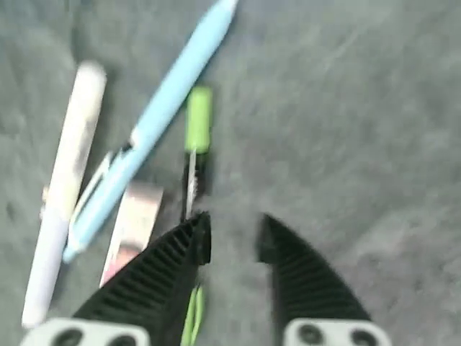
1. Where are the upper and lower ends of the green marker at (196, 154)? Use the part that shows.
(203, 86) and (188, 222)
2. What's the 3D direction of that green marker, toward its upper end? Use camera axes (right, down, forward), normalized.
x=0.14, y=-0.93, z=-0.35
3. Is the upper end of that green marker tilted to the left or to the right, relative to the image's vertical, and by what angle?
6° to the right
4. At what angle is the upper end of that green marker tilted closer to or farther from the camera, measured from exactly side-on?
19° closer to the camera
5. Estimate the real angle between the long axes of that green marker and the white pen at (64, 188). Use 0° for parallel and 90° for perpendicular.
15°
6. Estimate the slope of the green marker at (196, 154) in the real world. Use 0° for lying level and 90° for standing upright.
0°
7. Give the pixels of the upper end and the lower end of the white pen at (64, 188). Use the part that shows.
(95, 62) and (31, 327)
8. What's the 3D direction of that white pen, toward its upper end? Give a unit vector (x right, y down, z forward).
x=0.39, y=-0.84, z=-0.38
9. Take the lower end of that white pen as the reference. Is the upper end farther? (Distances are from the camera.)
no
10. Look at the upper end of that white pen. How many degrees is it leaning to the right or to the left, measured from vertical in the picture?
13° to the right
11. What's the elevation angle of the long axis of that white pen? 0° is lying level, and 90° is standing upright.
4°
